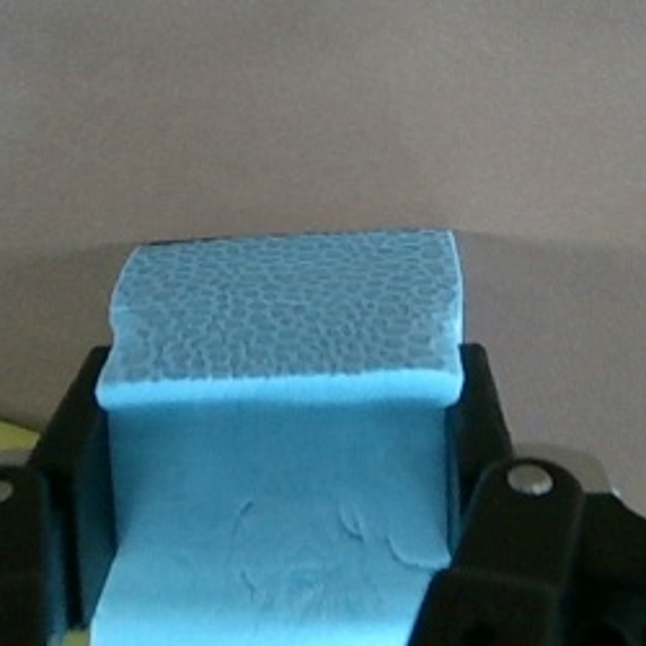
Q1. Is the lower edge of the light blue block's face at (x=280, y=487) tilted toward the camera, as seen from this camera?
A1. no

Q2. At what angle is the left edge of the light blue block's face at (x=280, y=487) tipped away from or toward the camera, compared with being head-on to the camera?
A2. 4 degrees away from the camera

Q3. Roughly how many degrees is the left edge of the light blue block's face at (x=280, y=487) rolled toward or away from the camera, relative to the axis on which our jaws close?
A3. 0 degrees

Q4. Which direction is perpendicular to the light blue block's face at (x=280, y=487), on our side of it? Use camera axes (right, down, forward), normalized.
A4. x=-0.03, y=0.28, z=-0.96

